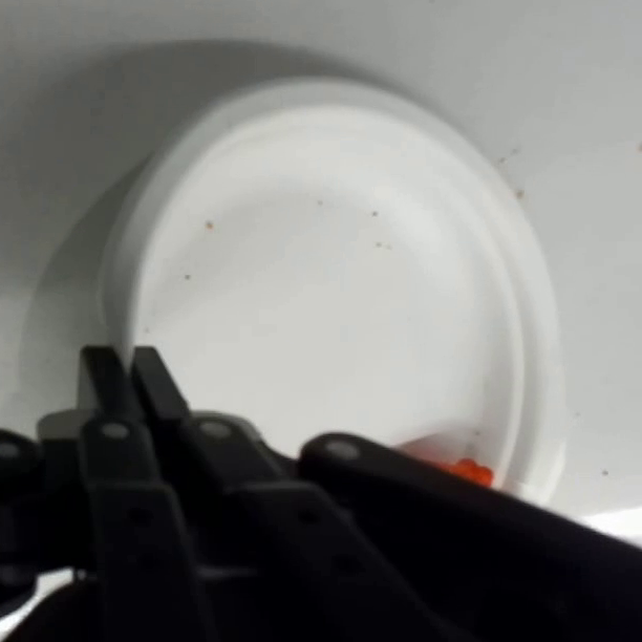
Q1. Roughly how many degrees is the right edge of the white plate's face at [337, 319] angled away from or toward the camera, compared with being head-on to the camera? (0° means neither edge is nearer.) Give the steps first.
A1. Normal (right, down, forward): x=0.54, y=0.18, z=-0.82
Result: 34° away from the camera

